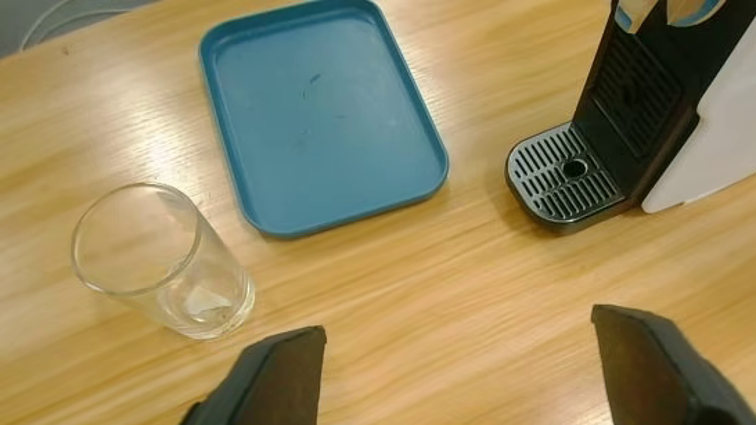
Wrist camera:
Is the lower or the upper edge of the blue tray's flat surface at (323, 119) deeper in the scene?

the upper edge

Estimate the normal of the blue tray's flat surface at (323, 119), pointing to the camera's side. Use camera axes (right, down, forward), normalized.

[-0.10, -0.57, -0.81]

